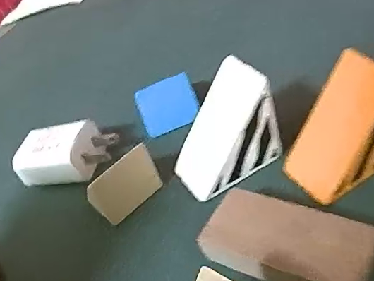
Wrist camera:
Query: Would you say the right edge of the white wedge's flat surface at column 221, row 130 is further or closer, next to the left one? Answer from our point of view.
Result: closer
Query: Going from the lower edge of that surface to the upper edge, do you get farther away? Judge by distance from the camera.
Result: yes
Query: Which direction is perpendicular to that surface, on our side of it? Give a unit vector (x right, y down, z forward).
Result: [-0.78, -0.14, -0.62]
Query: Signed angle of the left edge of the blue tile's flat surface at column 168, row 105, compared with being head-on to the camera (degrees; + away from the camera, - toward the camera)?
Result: 6
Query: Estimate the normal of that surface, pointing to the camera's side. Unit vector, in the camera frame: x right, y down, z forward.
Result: [-0.07, -0.03, -1.00]
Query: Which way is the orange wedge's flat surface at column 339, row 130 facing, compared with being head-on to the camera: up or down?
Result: up
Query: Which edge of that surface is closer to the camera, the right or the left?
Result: right
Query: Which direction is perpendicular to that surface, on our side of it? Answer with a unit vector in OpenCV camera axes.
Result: [-0.81, -0.15, -0.57]
